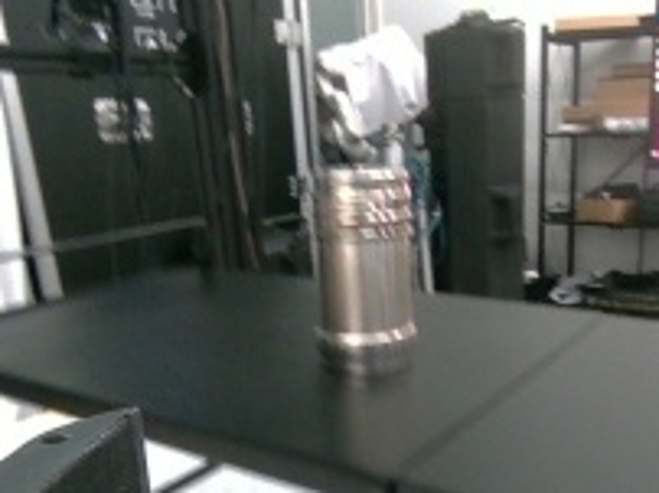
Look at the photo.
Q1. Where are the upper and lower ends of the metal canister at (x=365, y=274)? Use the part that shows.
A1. (x=366, y=167) and (x=365, y=377)

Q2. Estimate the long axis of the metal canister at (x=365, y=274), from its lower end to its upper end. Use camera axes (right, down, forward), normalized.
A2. (0.00, -0.99, -0.16)

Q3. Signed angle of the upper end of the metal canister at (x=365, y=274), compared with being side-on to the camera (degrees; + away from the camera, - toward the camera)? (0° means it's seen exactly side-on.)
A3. -11

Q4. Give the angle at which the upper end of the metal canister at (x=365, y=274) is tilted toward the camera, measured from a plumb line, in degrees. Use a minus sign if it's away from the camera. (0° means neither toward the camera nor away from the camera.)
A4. 0

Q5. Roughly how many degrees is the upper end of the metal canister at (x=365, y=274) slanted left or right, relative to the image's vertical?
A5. 0°

